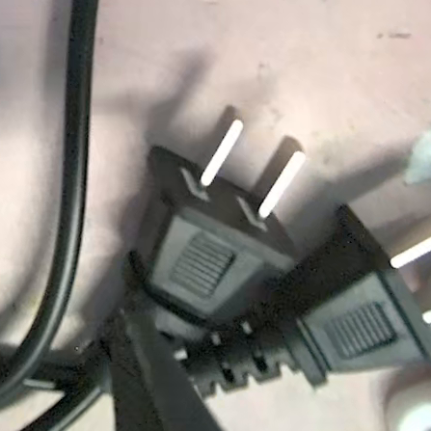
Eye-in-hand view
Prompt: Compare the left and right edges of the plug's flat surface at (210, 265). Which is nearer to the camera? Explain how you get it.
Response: Normal (right, down, forward): (0.28, 0.59, -0.76)
Result: left

